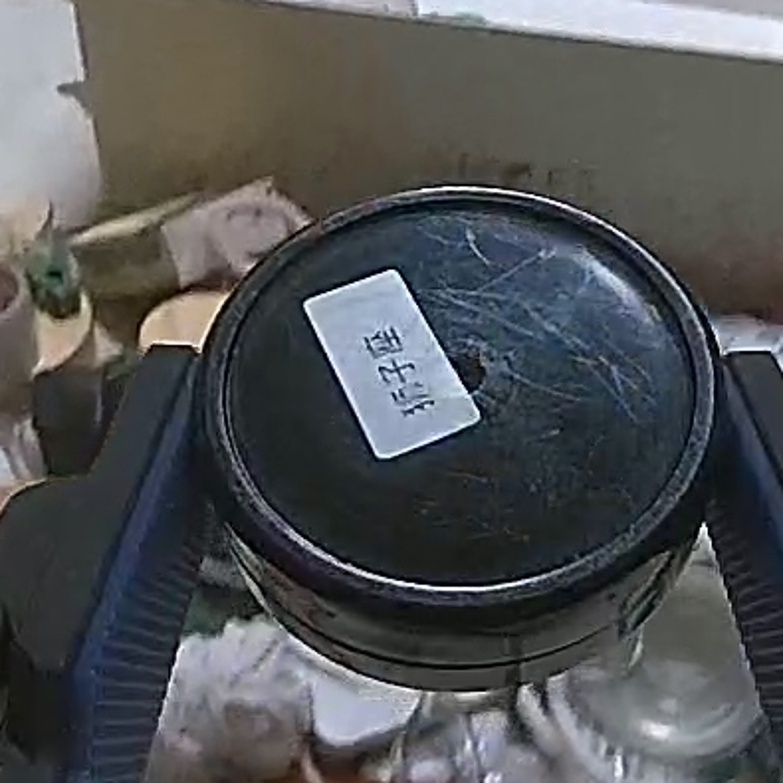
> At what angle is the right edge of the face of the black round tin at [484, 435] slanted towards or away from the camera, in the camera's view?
1 deg towards
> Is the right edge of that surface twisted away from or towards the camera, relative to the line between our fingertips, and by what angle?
2 deg towards
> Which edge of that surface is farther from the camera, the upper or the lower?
upper
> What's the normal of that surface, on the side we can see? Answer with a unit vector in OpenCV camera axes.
x=-0.08, y=-0.49, z=-0.87
